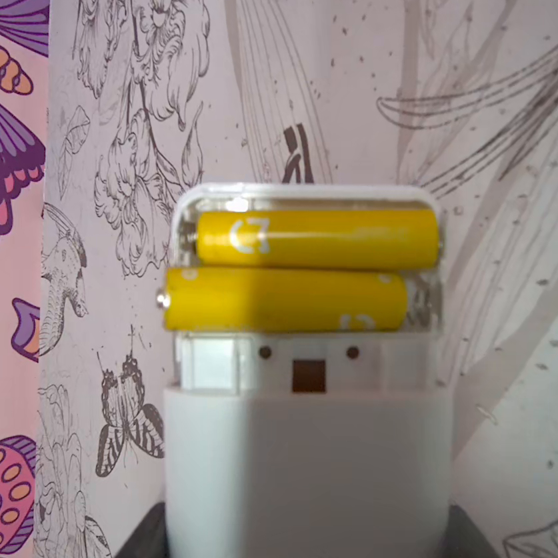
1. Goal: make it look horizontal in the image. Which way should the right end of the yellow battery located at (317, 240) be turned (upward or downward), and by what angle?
0 degrees
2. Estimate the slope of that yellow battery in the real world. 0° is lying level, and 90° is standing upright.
45 degrees
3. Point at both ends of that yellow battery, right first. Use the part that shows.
(439, 239) and (196, 240)
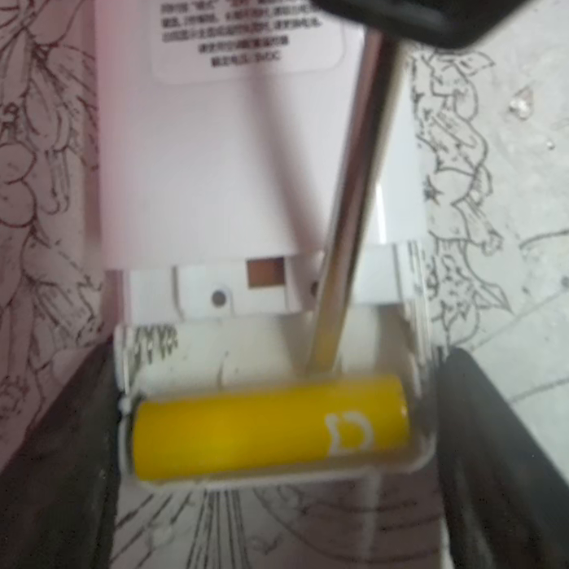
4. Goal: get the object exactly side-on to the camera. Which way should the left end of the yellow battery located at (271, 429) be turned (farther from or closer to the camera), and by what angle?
turn it 4 degrees closer to the camera
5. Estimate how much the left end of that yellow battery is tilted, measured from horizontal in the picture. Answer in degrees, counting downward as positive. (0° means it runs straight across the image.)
7
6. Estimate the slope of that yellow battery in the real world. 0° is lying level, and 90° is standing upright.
1 degree
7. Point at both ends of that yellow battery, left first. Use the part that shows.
(130, 446) and (408, 412)
